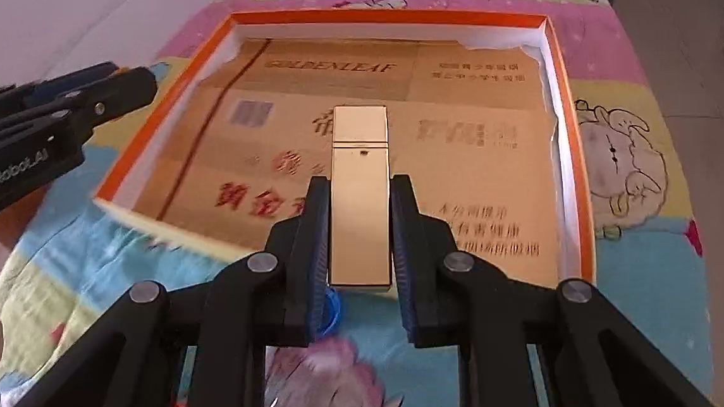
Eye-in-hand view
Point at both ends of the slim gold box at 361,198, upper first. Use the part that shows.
356,105 and 366,290

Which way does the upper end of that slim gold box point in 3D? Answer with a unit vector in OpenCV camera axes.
x=-0.05, y=-0.95, z=0.31

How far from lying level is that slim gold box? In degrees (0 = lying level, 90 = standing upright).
14°

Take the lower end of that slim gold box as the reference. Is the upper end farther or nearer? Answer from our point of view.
Farther

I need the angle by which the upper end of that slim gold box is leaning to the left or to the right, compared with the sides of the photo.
Left by 3°

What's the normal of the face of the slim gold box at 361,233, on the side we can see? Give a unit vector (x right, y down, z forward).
x=-0.06, y=-0.24, z=-0.97

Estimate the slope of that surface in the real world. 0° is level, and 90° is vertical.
18°

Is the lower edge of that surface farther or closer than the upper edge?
Closer

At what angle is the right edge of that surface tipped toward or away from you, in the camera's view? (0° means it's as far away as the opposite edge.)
Toward by 4°

